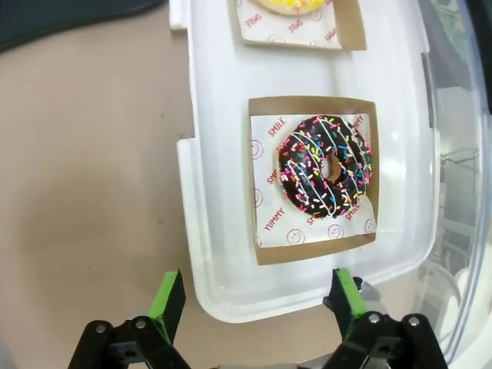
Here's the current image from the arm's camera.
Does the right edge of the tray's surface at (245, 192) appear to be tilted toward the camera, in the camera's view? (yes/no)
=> no
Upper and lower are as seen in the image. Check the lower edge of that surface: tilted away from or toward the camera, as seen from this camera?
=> away from the camera
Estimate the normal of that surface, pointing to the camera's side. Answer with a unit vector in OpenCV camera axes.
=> (0.23, 0.11, -0.97)
